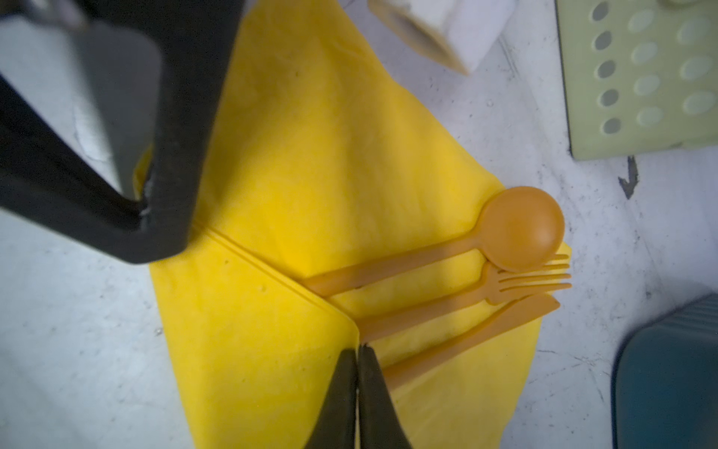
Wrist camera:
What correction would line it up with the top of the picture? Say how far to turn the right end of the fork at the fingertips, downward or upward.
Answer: turn it 17° downward
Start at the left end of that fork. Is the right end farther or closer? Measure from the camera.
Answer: farther
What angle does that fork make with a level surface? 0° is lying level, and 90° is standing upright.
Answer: 1°
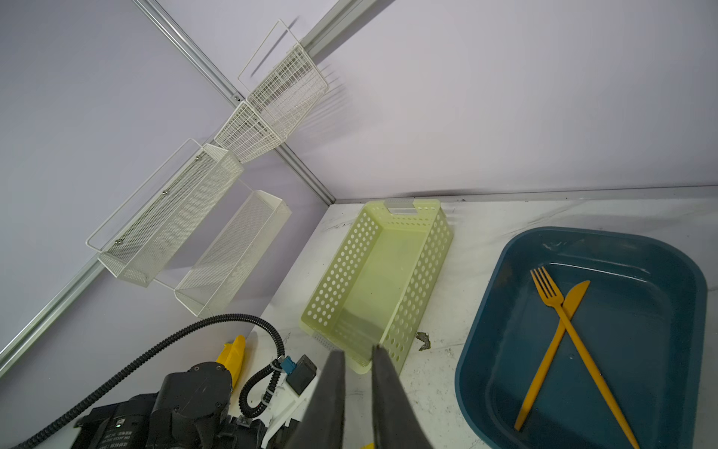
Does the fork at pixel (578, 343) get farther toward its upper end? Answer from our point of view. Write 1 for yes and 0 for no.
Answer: 1
